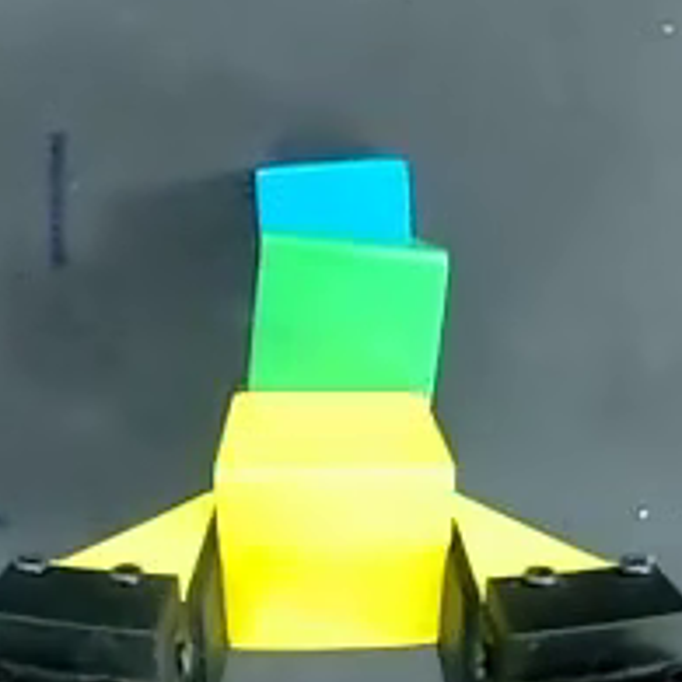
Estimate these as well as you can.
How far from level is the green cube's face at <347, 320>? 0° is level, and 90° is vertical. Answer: 1 deg
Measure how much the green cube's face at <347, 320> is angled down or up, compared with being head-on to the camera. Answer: 12 deg down
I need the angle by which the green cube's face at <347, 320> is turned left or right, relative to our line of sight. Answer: 5 deg right
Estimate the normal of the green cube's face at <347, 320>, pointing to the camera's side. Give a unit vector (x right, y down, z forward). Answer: [0.08, 0.23, -0.97]
